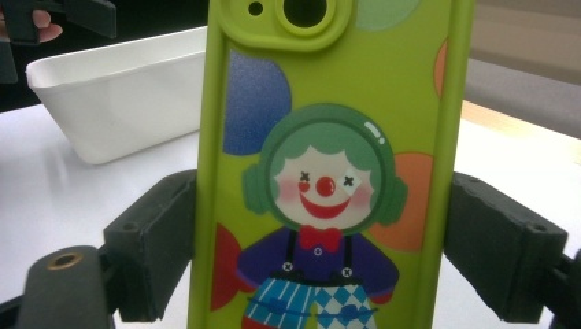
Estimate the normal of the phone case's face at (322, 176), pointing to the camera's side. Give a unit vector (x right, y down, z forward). [-0.03, 0.10, -0.99]
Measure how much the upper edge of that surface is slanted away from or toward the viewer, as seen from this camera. 8 degrees toward the viewer
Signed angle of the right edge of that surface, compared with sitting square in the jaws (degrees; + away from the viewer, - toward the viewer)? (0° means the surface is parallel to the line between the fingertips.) -2
